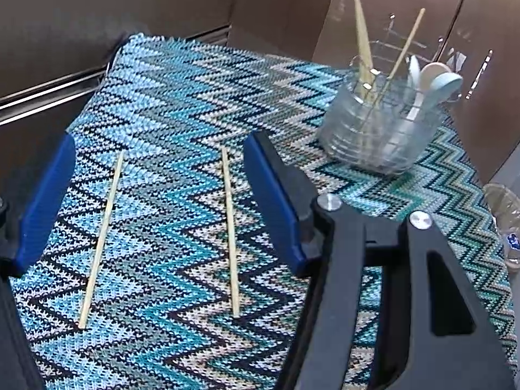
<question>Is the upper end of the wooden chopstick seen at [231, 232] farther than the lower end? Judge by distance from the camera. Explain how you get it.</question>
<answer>Ends: upper [223, 146]; lower [235, 317]
Axis, lower to upper (right, down, forward): [-0.15, -0.84, 0.52]
Result: yes</answer>
